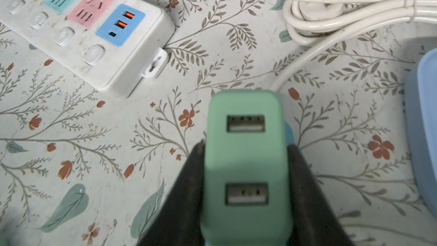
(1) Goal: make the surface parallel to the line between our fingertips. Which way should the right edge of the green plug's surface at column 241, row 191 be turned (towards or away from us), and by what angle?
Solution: turn it 2° away from us
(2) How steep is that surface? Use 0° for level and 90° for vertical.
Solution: 9°
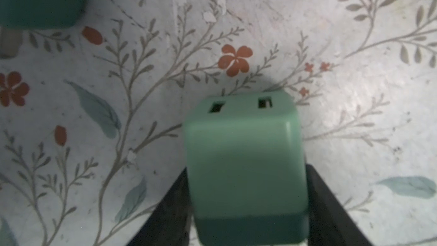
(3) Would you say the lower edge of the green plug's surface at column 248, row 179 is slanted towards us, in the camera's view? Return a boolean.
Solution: false
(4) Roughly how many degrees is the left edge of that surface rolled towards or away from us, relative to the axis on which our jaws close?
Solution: 3° away
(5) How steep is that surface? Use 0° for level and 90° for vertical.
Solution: 3°
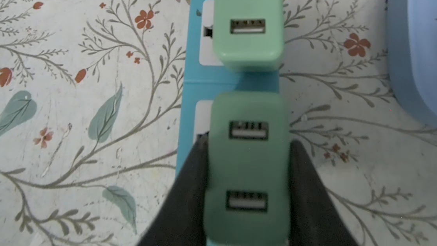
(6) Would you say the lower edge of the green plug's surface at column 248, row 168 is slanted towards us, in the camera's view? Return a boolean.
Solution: false
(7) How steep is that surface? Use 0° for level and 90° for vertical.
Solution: 2°
